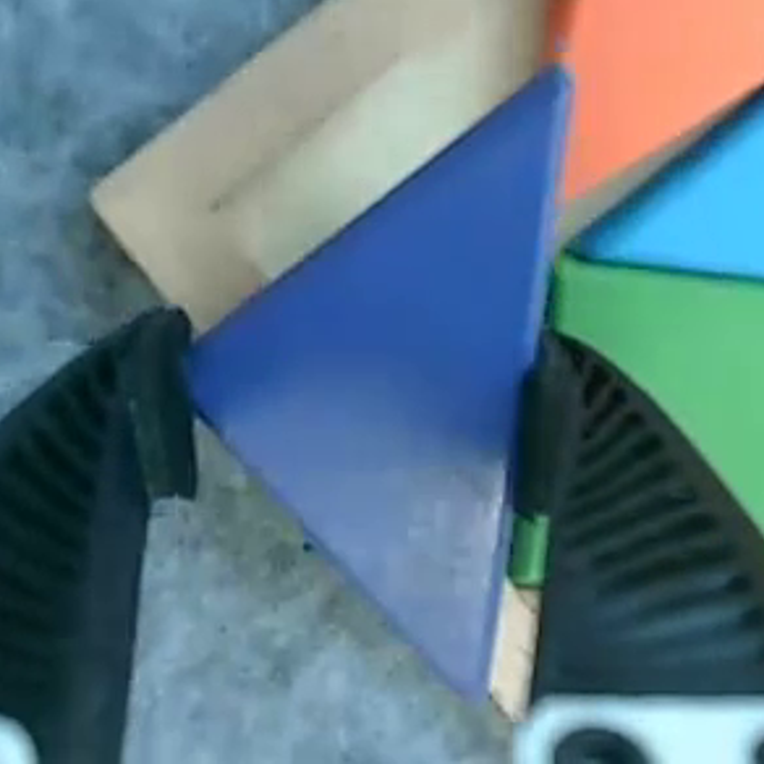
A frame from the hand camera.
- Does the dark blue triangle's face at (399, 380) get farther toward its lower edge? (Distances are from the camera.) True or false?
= True
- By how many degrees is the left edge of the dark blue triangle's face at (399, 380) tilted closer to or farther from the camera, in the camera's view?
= 7° farther
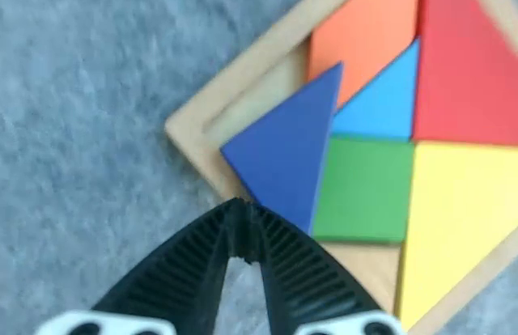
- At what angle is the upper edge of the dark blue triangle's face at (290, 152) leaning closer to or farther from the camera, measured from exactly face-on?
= 0°
